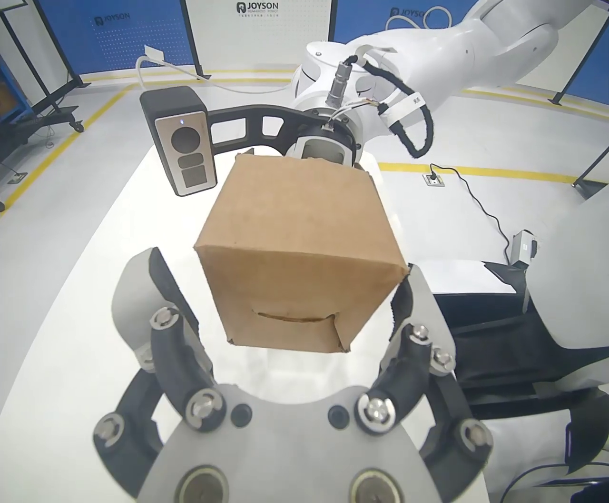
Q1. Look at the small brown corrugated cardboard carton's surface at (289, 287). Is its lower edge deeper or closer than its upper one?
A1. Deeper

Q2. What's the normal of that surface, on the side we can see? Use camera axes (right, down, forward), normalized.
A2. [0.01, 0.64, -0.77]

